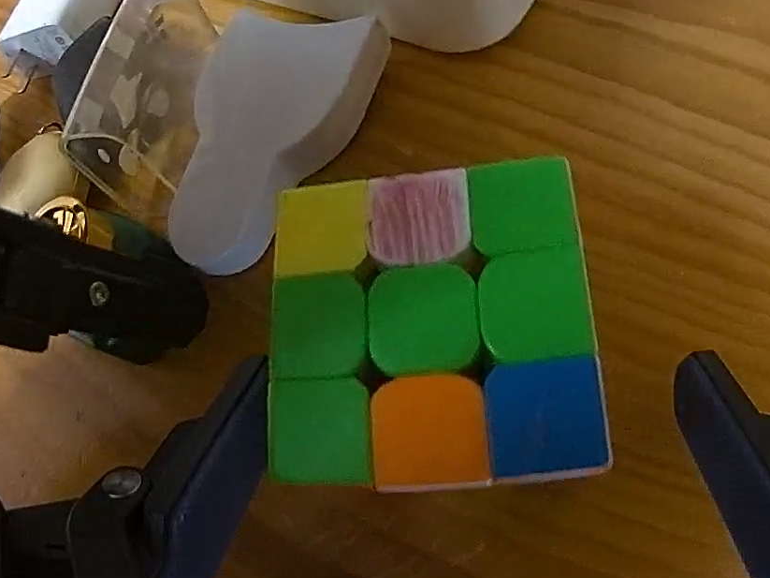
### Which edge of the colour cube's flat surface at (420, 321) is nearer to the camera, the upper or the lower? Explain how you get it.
Normal (right, down, forward): (-0.26, -0.30, -0.92)
Result: The lower edge

